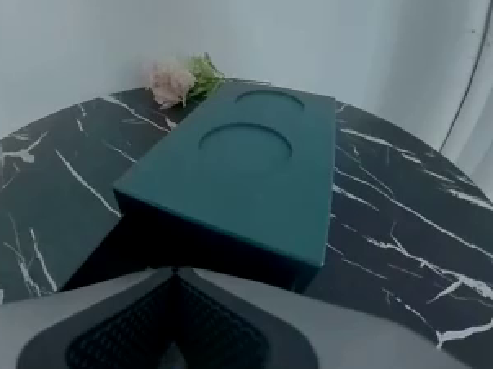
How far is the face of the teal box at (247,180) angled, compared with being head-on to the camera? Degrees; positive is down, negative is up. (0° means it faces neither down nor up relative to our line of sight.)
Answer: -47
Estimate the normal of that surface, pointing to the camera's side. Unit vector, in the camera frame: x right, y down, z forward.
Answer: x=0.08, y=-0.72, z=-0.69
